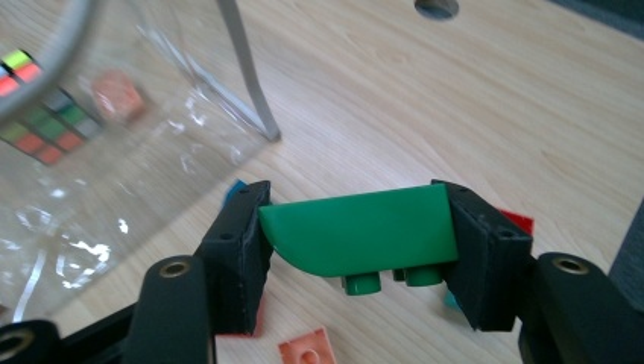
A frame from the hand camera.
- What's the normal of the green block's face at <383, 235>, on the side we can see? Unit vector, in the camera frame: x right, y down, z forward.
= x=0.02, y=-0.09, z=-1.00
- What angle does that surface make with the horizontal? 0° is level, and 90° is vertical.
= 21 deg
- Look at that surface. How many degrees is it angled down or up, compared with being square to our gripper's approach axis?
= up by 22 deg
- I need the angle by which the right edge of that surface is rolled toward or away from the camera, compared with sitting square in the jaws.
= away by 1 deg
